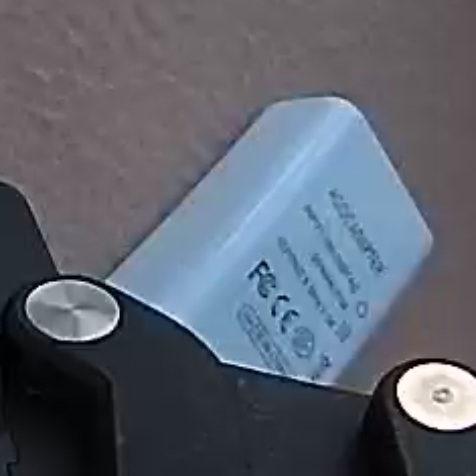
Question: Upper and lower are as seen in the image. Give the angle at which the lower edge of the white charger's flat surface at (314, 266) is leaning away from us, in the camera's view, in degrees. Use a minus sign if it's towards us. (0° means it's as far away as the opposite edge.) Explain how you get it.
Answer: Normal (right, down, forward): [0.64, 0.03, -0.76]
Result: 4

